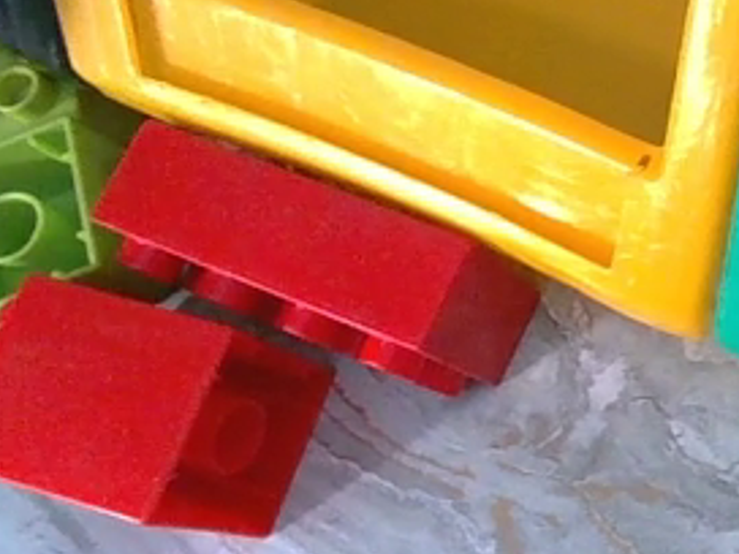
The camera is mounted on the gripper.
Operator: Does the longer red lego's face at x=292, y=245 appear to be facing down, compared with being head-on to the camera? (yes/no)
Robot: No
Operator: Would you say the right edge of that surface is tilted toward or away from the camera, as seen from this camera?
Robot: Toward
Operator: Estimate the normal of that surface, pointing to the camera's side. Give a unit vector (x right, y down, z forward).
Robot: (-0.46, -0.26, -0.85)
